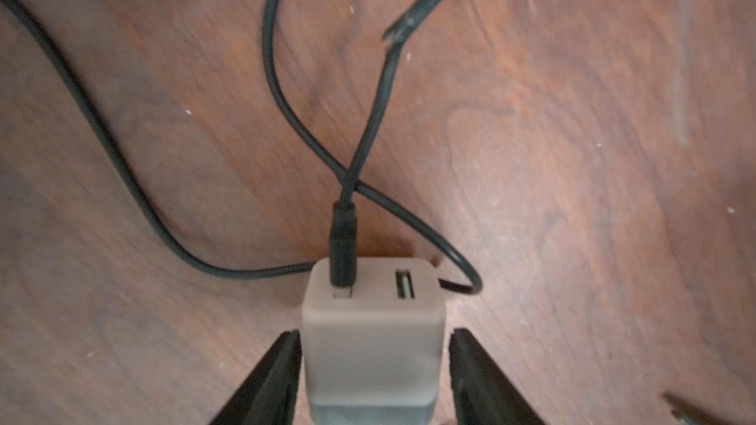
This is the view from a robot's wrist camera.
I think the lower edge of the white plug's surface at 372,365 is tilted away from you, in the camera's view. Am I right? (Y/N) Y
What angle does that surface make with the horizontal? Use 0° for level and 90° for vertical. 3 degrees
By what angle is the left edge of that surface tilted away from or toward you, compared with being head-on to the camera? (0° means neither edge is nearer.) 0 degrees
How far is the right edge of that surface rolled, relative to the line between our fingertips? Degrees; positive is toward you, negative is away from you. -1
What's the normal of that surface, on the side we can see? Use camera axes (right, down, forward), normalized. x=0.01, y=0.34, z=-0.94
